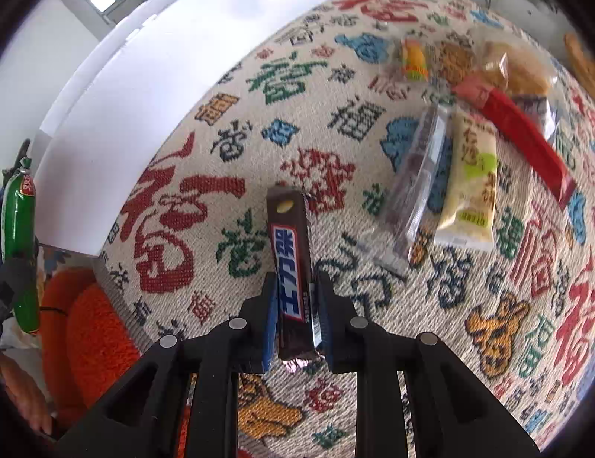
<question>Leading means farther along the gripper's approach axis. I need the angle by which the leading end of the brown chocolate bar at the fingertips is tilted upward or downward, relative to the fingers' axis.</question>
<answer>59 degrees upward</answer>
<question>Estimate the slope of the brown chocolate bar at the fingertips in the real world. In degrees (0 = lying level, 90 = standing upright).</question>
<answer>0 degrees</answer>
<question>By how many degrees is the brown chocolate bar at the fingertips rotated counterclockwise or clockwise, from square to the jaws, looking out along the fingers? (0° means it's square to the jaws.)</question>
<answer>6 degrees counterclockwise</answer>
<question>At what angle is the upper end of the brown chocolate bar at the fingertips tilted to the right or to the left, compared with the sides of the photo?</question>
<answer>5 degrees to the left</answer>
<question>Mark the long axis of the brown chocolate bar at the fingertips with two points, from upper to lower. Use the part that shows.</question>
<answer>(x=284, y=183) and (x=300, y=359)</answer>
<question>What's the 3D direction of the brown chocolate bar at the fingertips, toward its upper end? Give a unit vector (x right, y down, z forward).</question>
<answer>[-0.09, -0.97, 0.24]</answer>
